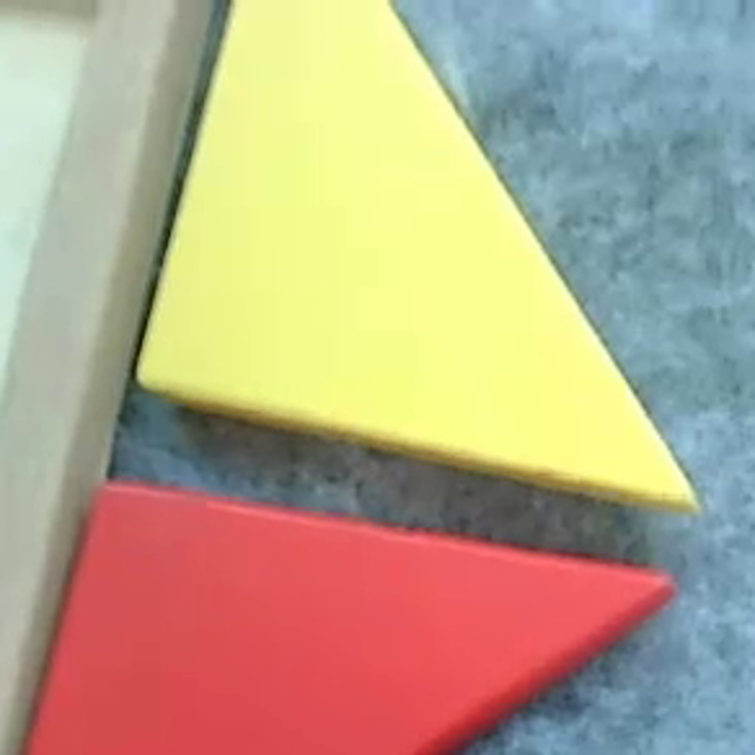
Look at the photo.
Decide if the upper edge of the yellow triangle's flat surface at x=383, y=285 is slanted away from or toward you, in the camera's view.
Away.
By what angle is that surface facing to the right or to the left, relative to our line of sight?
17° left.
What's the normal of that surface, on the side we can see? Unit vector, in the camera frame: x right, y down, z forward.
(-0.28, -0.31, -0.91)
